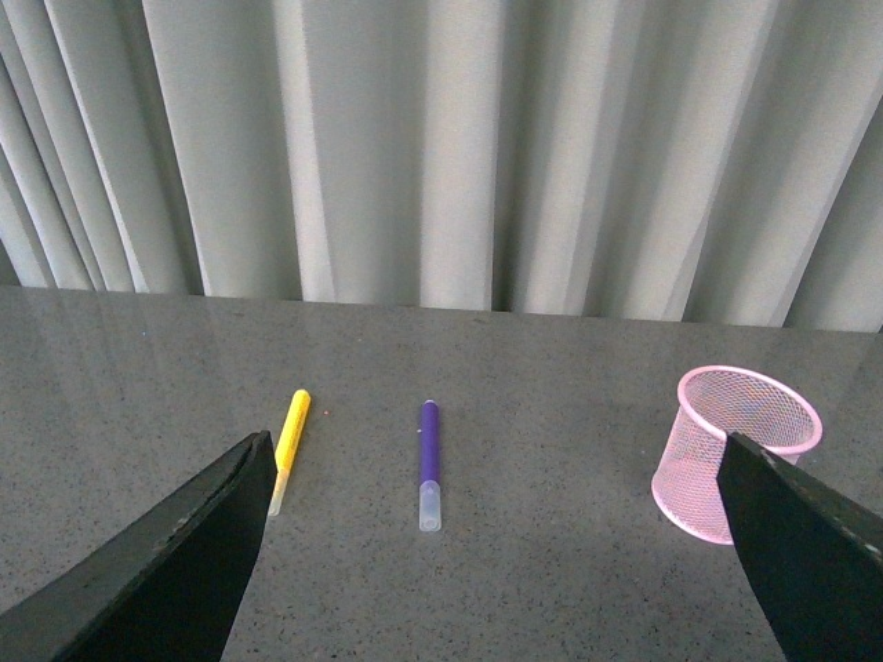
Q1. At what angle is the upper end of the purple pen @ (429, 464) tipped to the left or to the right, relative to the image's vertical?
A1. 0 degrees

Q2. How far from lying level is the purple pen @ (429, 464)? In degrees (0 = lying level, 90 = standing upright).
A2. 0 degrees

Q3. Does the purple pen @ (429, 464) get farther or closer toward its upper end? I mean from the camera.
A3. farther

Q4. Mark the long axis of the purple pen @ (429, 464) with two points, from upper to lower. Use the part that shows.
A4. (429, 400) and (430, 530)

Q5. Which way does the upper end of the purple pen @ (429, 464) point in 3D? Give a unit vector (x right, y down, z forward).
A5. [-0.02, -0.50, 0.86]

